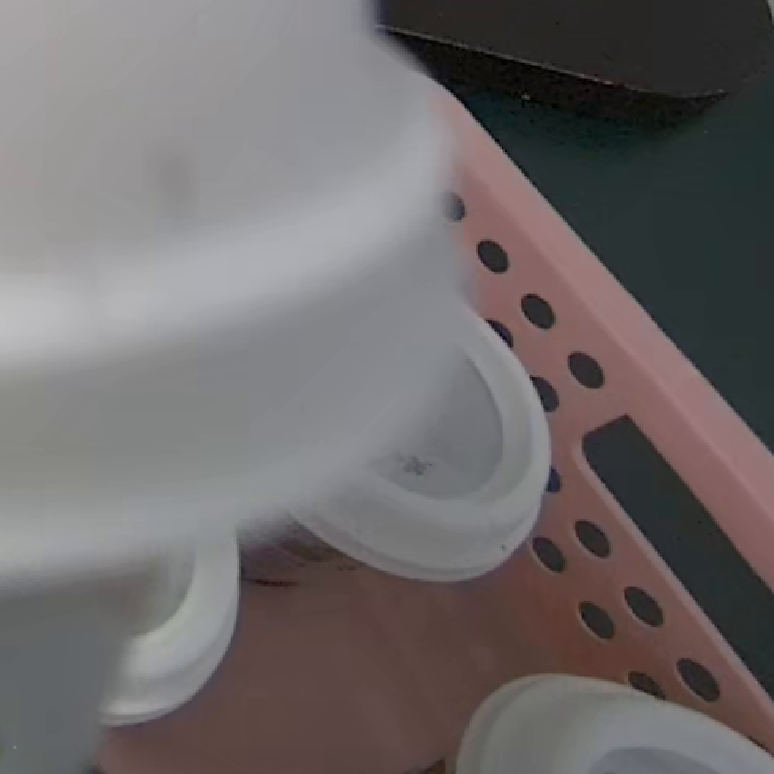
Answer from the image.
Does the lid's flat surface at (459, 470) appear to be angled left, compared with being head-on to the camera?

No

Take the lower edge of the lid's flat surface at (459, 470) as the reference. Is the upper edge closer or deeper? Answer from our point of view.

Deeper

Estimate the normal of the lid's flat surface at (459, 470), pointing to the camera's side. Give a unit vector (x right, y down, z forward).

x=0.56, y=-0.38, z=-0.74

